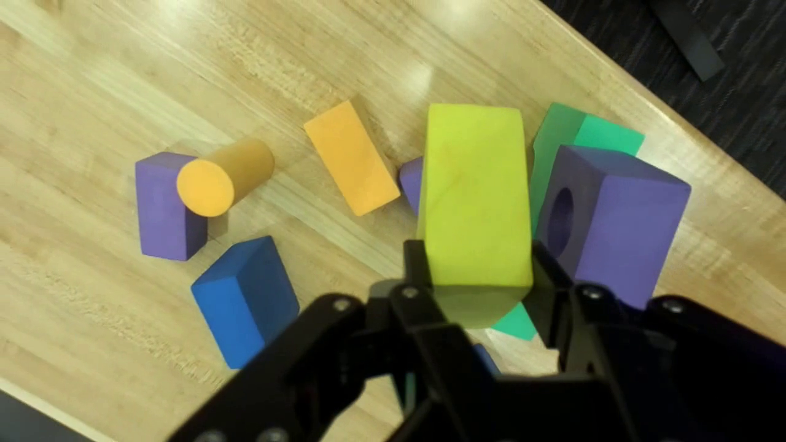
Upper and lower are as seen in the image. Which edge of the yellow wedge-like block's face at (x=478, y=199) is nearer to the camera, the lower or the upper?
The lower edge.

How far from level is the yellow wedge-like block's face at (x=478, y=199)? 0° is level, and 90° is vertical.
44°.

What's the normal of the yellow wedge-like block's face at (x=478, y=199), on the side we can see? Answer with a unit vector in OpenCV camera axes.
[0.01, -0.39, -0.92]

